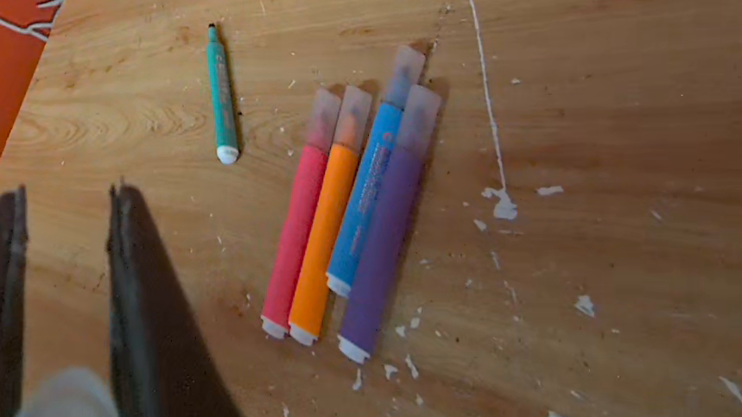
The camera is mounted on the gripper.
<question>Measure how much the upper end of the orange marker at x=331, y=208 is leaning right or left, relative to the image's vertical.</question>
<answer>14° right</answer>
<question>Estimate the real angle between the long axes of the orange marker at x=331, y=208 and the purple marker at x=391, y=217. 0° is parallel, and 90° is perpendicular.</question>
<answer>4°</answer>
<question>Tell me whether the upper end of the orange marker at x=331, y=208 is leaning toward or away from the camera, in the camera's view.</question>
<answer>away from the camera</answer>
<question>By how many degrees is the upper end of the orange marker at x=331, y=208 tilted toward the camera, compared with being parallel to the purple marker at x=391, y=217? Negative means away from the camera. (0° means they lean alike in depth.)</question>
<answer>-3</answer>
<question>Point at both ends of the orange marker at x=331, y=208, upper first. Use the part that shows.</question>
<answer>x=361, y=89 and x=297, y=341</answer>
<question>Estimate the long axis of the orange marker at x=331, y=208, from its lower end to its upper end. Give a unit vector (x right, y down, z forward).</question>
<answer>x=0.31, y=-0.93, z=0.20</answer>
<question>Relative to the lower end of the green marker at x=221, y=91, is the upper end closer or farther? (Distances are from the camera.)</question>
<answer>farther</answer>
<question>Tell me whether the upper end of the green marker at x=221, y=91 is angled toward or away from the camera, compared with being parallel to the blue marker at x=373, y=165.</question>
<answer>away from the camera</answer>
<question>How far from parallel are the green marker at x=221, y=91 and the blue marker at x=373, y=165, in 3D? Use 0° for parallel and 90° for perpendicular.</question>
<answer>39°</answer>
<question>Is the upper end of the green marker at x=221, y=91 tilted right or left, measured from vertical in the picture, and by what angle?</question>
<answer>7° left</answer>
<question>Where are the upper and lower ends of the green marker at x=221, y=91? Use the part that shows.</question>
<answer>x=212, y=23 and x=230, y=164</answer>
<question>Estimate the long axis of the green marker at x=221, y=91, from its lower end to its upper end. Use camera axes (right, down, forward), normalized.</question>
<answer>x=-0.20, y=-0.86, z=0.47</answer>
